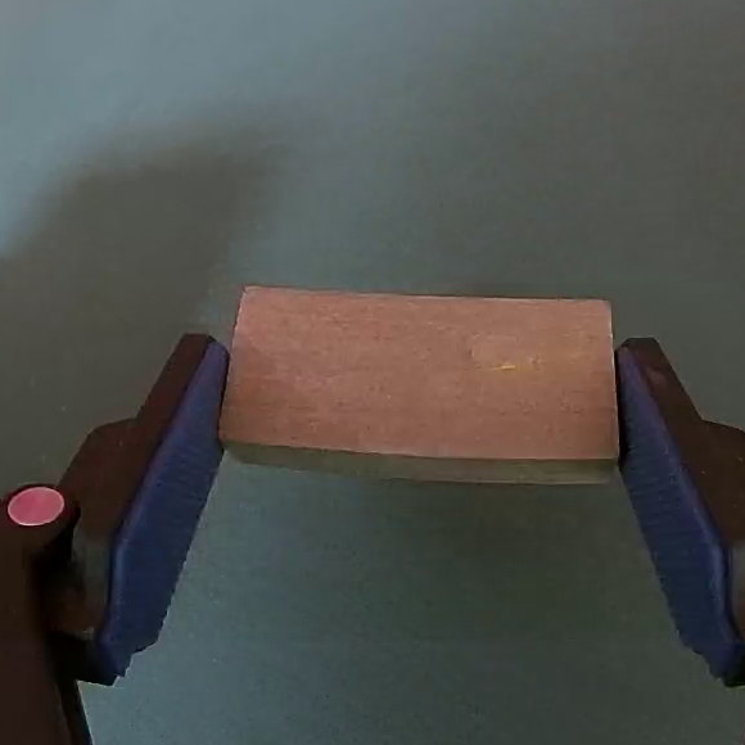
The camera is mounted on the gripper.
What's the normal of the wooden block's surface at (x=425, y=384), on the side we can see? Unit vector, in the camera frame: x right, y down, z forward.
x=-0.10, y=-0.38, z=-0.92
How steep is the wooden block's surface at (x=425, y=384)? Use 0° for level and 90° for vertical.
13 degrees
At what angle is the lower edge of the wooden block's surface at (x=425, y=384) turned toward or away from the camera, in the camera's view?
21 degrees toward
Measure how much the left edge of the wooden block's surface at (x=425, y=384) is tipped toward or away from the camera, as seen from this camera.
3 degrees away
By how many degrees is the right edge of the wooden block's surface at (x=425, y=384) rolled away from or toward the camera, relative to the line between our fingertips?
3 degrees toward
